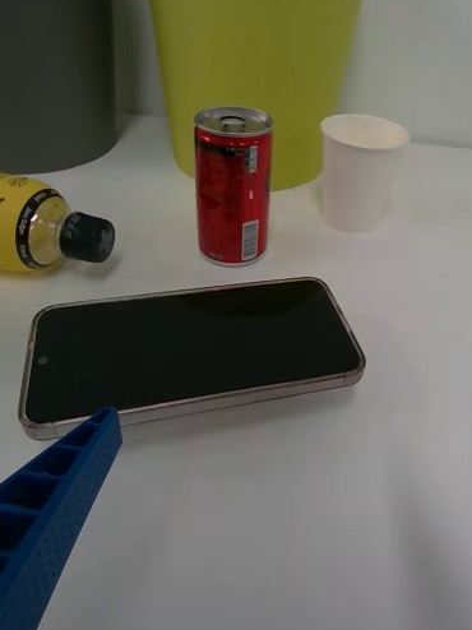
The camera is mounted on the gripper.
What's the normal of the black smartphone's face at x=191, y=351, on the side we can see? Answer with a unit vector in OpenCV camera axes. [-0.02, -0.73, -0.68]
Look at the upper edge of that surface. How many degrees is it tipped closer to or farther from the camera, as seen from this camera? 43 degrees farther
